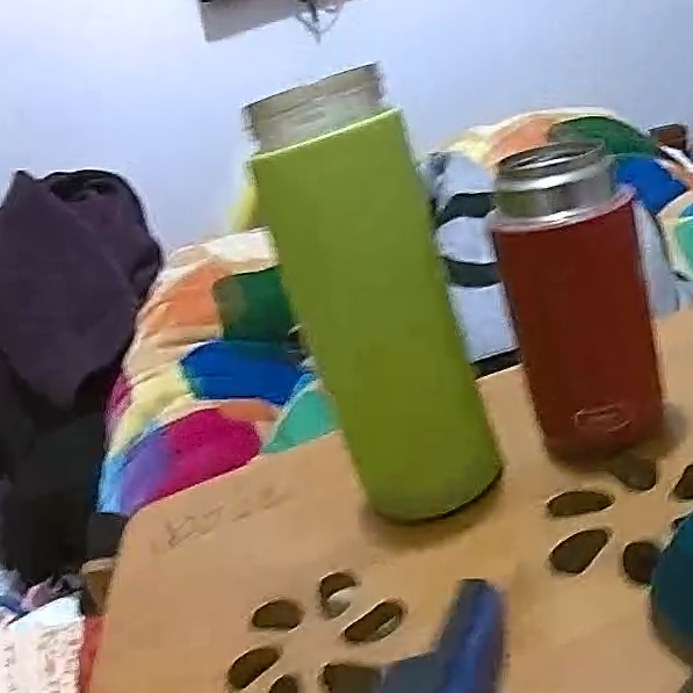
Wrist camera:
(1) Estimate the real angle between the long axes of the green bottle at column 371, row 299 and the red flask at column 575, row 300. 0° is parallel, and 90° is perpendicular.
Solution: 3°
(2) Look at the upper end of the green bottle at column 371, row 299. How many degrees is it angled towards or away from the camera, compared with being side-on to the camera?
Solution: 19° towards the camera
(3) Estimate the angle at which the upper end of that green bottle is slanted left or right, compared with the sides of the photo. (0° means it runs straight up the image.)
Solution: 16° left
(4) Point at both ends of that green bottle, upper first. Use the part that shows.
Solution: column 316, row 79 and column 442, row 515
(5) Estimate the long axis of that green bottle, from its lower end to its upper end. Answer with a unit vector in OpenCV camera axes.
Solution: [-0.31, -0.89, -0.35]
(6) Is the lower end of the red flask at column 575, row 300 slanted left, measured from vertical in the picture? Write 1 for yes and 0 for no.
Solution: 0
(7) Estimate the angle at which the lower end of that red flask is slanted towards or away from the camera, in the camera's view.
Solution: 20° away from the camera
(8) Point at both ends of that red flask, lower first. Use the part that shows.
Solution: column 607, row 456 and column 545, row 145
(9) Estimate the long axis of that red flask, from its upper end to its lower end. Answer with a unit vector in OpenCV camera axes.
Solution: [0.32, 0.90, 0.30]
